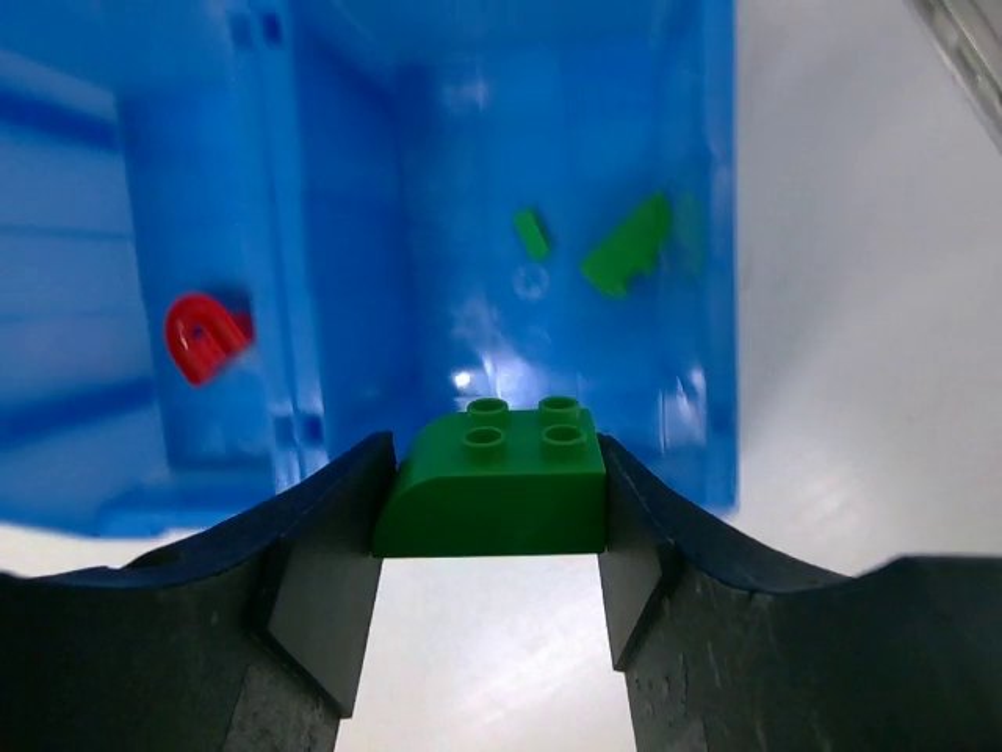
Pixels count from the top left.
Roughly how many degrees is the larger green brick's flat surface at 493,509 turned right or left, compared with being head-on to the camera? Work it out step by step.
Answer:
Normal (right, down, forward): x=-0.05, y=0.23, z=-0.97
Result: 4 degrees left
